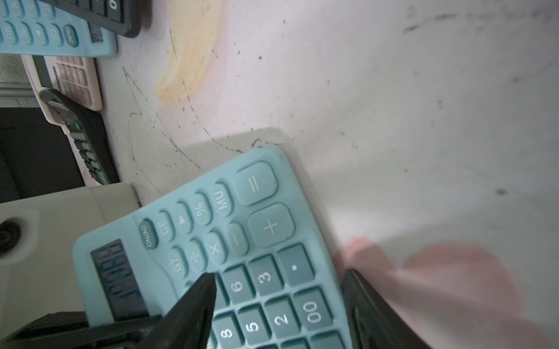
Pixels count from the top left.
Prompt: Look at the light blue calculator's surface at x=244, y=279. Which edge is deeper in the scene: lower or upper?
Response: the lower edge

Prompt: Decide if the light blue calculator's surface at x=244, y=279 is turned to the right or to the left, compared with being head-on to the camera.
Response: to the left

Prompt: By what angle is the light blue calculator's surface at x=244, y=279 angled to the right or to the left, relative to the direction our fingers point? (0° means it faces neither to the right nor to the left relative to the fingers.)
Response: 15° to the left

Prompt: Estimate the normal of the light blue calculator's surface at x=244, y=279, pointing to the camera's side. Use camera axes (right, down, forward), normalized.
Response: [-0.23, 0.08, -0.97]

